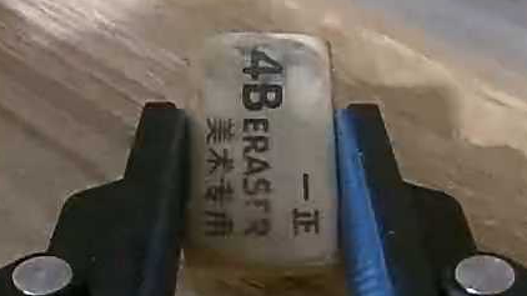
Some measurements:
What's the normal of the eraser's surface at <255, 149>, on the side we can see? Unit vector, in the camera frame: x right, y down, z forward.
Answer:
x=0.00, y=-0.36, z=-0.93
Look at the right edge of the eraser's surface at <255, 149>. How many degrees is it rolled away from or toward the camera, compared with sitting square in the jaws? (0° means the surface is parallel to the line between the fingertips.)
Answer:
1° toward
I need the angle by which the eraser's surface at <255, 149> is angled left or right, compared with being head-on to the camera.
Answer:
1° left
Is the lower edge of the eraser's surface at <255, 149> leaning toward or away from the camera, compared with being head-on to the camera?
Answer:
toward
